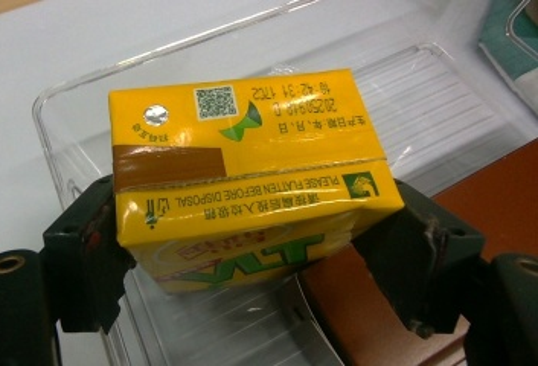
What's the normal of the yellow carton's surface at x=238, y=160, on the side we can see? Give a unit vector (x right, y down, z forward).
[0.18, -0.35, -0.92]
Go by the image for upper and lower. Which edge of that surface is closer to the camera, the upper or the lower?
The lower edge
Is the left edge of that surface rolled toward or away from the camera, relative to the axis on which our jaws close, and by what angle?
Toward the camera by 2°
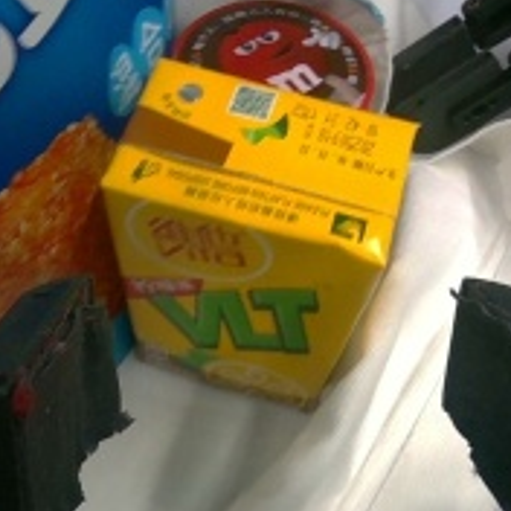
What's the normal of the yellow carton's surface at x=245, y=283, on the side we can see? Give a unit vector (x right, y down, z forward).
[-0.27, 0.80, -0.54]
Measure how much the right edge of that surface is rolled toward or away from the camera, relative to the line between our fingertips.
Toward the camera by 17°
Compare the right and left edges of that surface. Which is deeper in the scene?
The left edge
